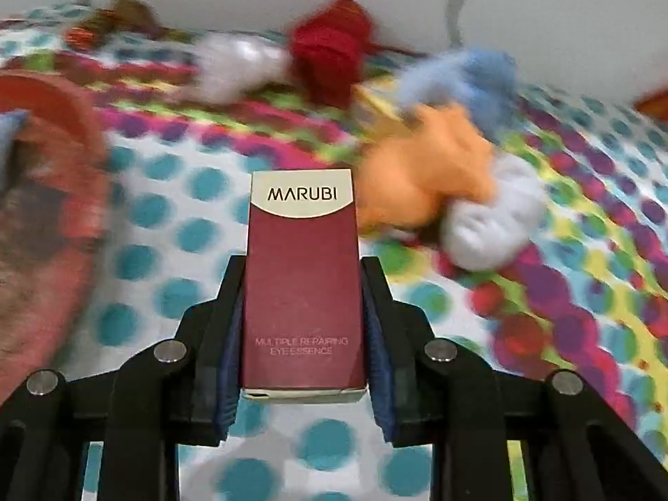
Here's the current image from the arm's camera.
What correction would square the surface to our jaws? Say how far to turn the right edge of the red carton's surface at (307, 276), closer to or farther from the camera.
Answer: Turn it 2 deg farther from the camera.
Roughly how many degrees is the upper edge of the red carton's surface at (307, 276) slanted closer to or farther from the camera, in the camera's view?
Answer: 22 deg farther from the camera.
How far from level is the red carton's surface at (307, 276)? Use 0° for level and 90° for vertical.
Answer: 9 deg.
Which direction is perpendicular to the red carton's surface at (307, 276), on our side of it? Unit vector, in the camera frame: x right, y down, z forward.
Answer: [0.03, -0.42, -0.91]
